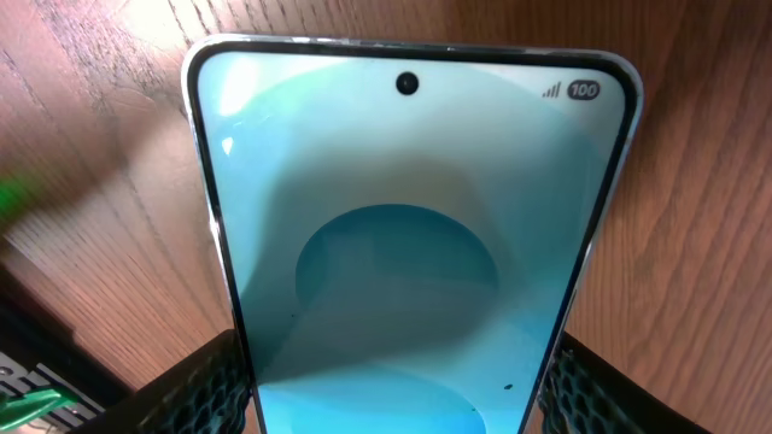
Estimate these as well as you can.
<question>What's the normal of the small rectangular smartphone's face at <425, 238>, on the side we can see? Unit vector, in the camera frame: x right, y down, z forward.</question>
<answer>(-0.07, 0.47, -0.88)</answer>
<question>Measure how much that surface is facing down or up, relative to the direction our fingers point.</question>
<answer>Down by 2°</answer>
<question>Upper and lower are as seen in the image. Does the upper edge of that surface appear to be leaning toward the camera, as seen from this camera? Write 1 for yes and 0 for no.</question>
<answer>1</answer>
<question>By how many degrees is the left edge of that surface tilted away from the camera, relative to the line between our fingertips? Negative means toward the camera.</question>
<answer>3</answer>
